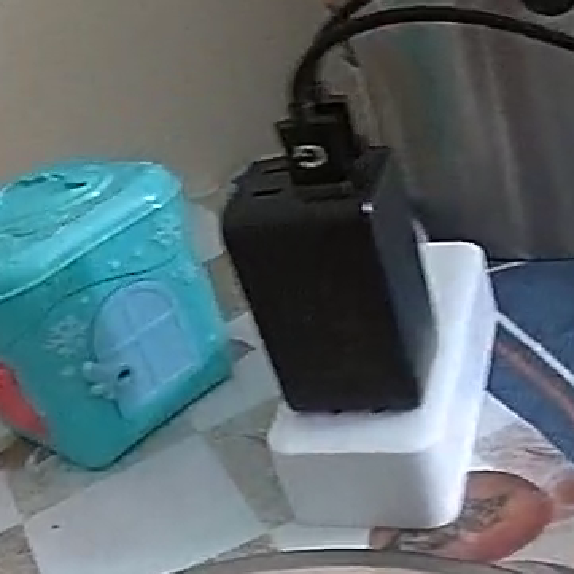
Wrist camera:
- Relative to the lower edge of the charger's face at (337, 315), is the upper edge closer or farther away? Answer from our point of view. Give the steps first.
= Normal (right, down, forward): [-0.18, 0.54, -0.82]
Result: Closer
